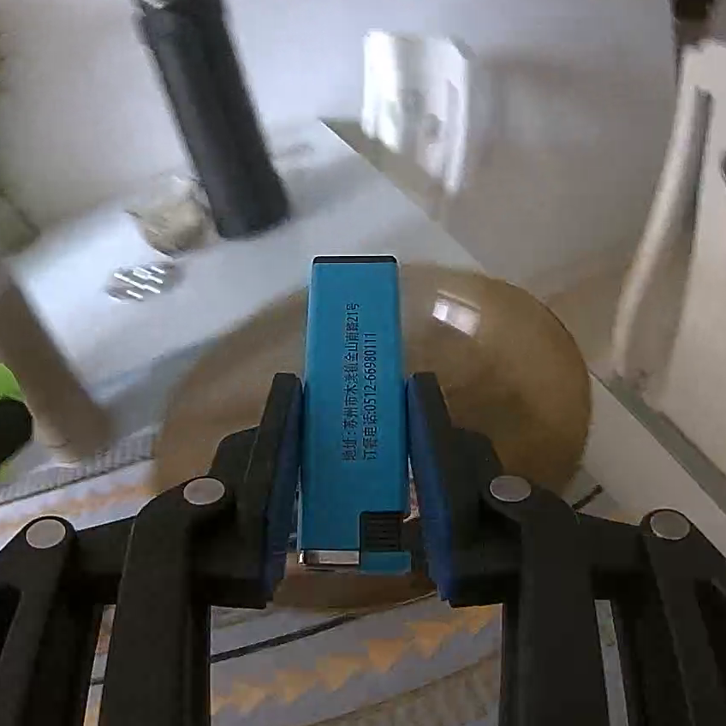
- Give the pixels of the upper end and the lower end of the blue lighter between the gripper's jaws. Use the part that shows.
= <356, 255> and <350, 574>
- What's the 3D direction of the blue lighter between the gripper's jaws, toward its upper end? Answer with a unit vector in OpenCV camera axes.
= [0.01, -0.94, 0.33]
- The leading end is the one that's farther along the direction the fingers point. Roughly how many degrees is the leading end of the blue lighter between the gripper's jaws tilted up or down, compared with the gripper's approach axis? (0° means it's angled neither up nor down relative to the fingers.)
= Up by 44 deg
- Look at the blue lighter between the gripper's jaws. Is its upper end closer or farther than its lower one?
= Farther
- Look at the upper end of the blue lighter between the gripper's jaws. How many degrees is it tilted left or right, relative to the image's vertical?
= Right by 1 deg
